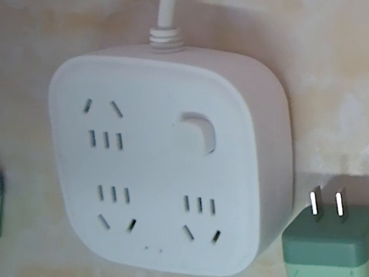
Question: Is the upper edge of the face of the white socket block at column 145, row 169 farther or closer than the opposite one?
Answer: Closer.

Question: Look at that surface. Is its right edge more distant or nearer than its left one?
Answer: Nearer.

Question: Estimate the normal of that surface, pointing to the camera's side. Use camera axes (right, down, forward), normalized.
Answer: [-0.64, 0.34, -0.68]

